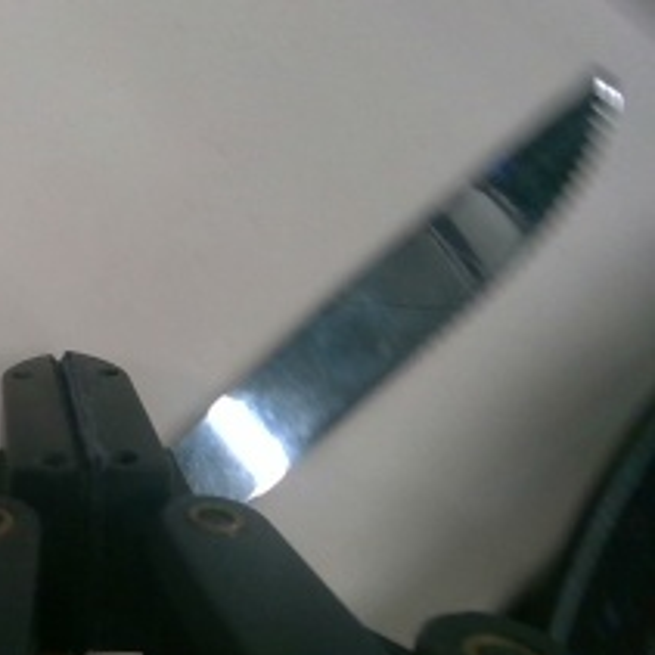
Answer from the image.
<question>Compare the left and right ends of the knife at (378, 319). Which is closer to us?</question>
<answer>the left end</answer>
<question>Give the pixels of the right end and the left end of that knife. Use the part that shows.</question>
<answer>(625, 90) and (198, 490)</answer>
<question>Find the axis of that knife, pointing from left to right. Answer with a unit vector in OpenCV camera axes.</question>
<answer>[0.65, -0.68, 0.35]</answer>
